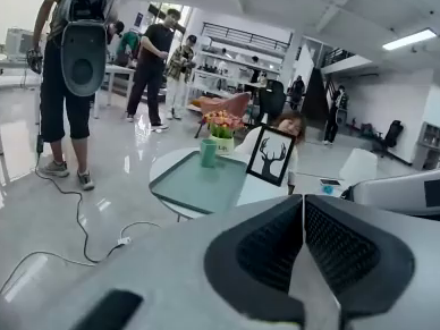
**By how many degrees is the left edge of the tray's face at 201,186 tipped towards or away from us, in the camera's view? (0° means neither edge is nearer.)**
towards by 7°

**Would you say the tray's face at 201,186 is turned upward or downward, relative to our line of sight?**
up

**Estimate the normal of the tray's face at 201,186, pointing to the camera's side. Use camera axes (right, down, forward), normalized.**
[0.13, -0.89, -0.43]

